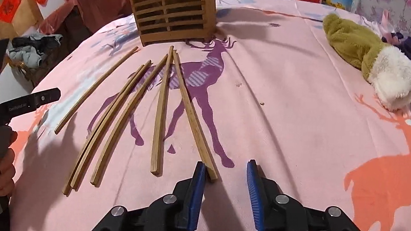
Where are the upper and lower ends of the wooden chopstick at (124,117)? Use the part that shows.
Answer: (167,55) and (92,184)
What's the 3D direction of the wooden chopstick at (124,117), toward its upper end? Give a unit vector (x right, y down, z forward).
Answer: x=0.24, y=-0.76, z=0.61
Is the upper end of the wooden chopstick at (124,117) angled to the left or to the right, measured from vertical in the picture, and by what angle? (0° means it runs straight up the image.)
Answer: 30 deg to the right
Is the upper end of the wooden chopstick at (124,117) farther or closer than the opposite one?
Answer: Farther
